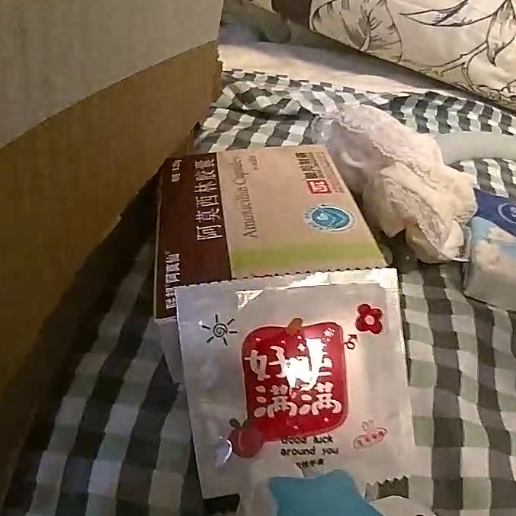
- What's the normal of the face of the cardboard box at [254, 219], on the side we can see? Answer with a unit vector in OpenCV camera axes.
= [-0.01, -0.77, -0.63]
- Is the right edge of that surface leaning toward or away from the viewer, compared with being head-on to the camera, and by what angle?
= 1° toward
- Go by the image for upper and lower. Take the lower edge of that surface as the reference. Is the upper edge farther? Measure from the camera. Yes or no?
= yes
